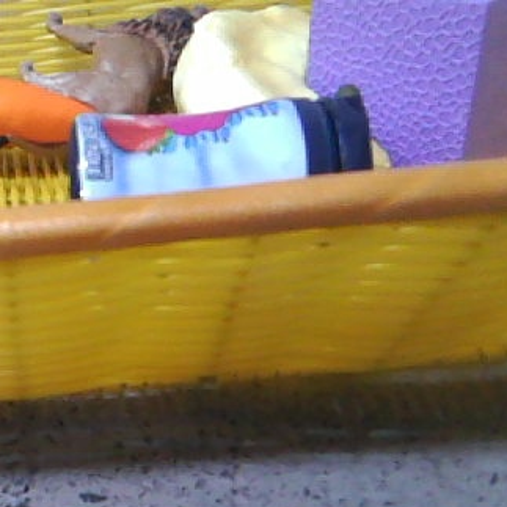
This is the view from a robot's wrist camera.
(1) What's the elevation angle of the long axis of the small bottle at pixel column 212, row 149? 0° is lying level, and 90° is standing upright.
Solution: 4°.
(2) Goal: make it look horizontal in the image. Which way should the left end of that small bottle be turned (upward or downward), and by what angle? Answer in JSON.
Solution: {"turn": "up", "degrees": 7}
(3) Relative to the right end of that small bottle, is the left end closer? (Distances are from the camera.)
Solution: Yep.
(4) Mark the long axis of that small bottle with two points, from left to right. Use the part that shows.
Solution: column 68, row 166 and column 371, row 130
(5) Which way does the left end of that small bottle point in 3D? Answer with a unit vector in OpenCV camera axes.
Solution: (-0.98, 0.09, -0.19)
